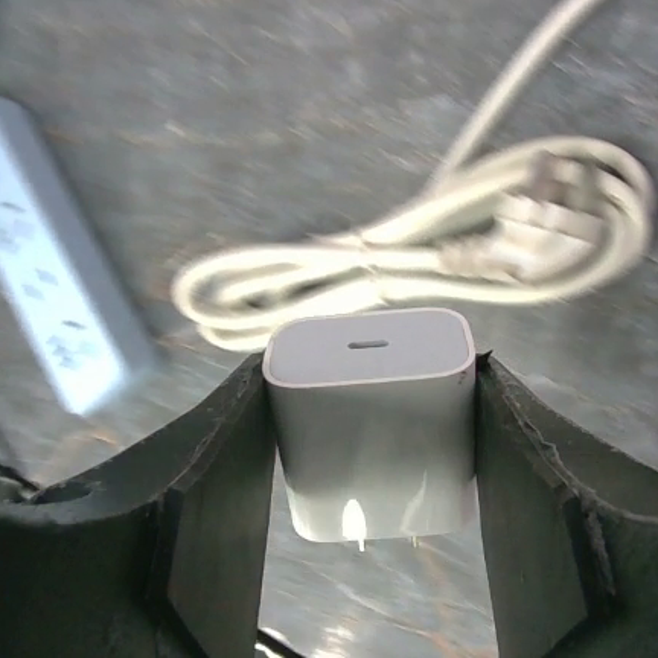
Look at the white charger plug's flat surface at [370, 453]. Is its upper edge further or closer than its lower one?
closer
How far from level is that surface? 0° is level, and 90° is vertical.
34 deg
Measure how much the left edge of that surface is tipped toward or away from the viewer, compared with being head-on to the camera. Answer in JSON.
{"direction": "none", "degrees": 0}
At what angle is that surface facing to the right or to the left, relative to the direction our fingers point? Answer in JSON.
{"direction": "right", "degrees": 1}
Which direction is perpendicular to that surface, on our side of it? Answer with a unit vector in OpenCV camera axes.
(-0.05, 0.49, -0.87)
